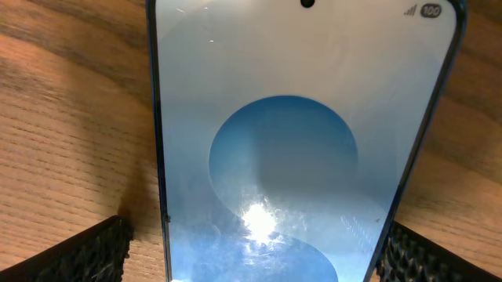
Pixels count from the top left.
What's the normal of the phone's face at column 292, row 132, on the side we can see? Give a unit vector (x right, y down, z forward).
x=-0.05, y=0.40, z=-0.91
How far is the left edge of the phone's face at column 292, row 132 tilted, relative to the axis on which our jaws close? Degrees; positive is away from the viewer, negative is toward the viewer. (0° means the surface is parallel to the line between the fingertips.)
2
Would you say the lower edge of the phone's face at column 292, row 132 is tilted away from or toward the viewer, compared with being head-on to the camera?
Away from the viewer
